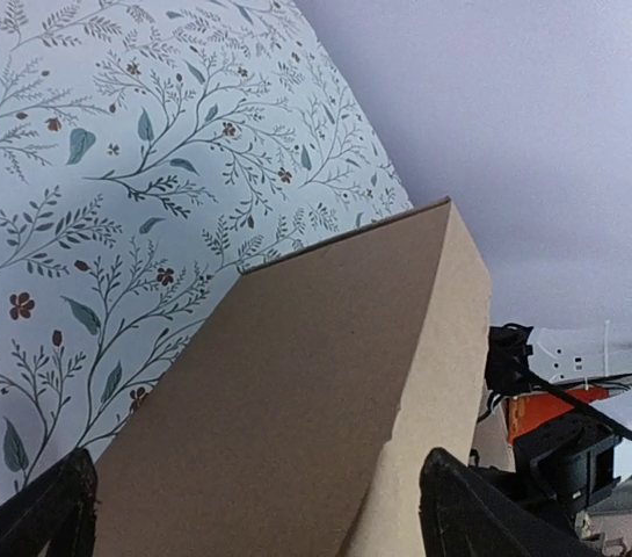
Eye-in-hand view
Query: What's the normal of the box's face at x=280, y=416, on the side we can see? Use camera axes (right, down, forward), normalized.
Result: x=-0.54, y=-0.74, z=-0.41
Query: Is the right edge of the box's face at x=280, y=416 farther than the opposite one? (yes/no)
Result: no
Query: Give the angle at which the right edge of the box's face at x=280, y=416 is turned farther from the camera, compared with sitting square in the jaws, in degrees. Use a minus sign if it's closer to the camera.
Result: -36
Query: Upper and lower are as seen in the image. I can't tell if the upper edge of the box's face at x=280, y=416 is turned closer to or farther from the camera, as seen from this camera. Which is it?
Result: farther from the camera
